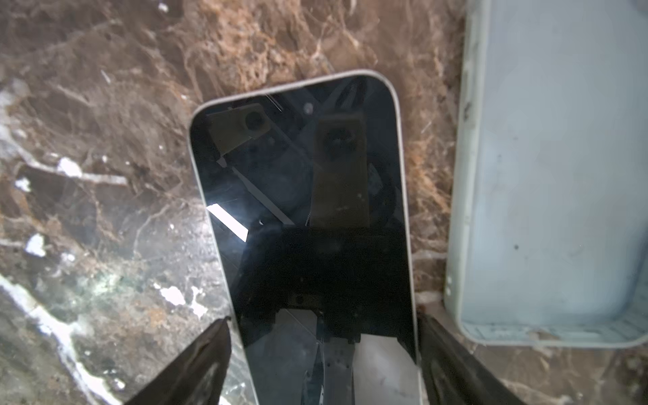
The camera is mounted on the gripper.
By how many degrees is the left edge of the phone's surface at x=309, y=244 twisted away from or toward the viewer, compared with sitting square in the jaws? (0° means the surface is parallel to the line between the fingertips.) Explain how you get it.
Normal (right, down, forward): x=-0.06, y=0.18, z=-0.98
Line between the fingertips: x=1.00, y=0.00, z=0.01
Result: Away from the viewer by 4°
